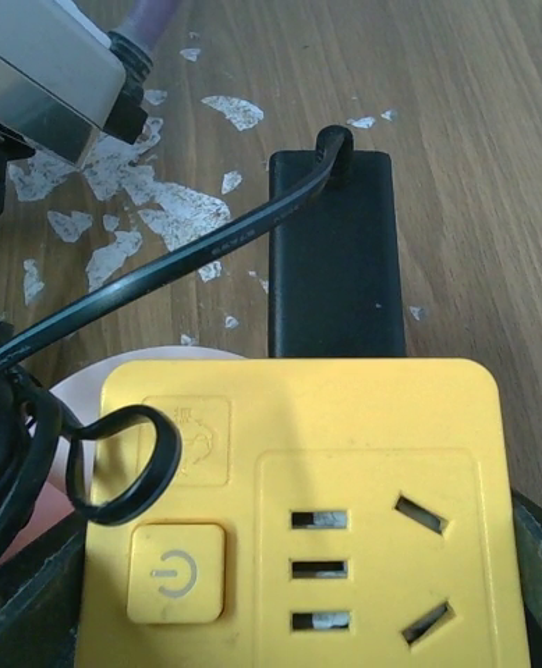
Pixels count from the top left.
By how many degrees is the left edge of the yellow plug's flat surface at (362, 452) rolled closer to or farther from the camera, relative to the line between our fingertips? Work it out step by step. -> Normal (right, down, forward): (-0.02, -0.29, -0.96)
Line between the fingertips: (1.00, -0.01, -0.06)
Result: 2 degrees closer
